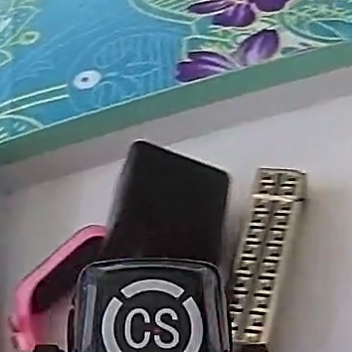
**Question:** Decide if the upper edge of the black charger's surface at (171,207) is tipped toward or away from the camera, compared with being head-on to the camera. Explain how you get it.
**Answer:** Normal (right, down, forward): x=0.32, y=-0.74, z=-0.60
Result: Away from the camera

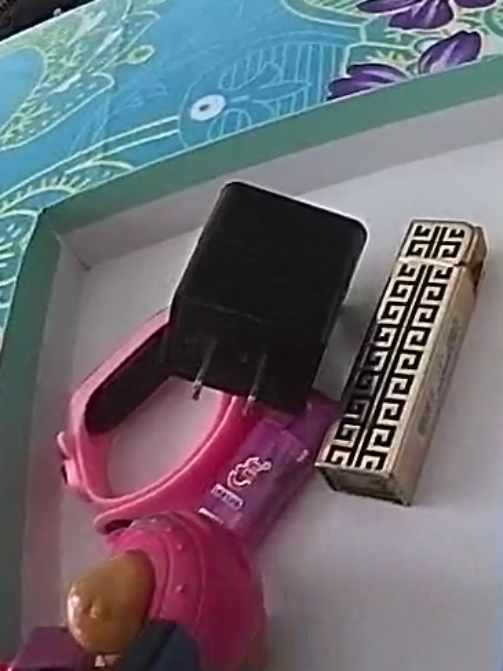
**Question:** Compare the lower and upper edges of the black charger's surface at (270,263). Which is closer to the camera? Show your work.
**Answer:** Normal (right, down, forward): x=0.17, y=-0.69, z=-0.71
Result: The lower edge

